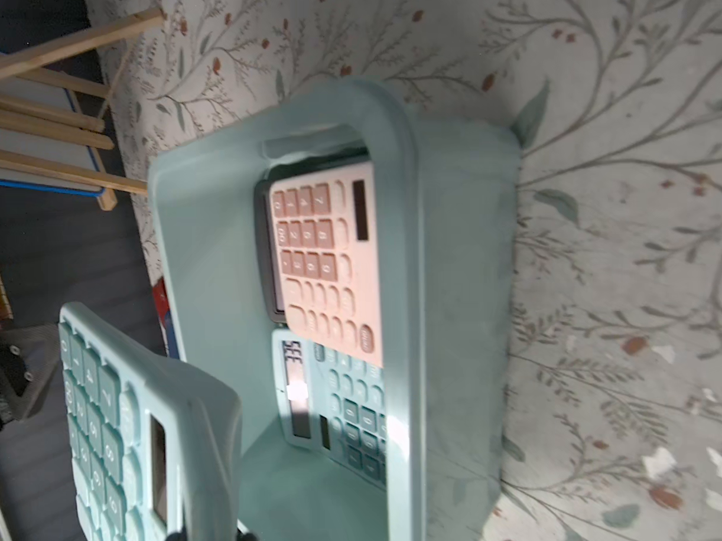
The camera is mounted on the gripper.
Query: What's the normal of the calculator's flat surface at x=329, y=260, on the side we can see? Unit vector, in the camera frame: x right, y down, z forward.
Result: [-0.70, 0.21, -0.68]
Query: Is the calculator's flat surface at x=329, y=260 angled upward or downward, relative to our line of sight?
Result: Down
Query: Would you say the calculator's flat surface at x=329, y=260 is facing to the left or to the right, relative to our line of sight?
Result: Left
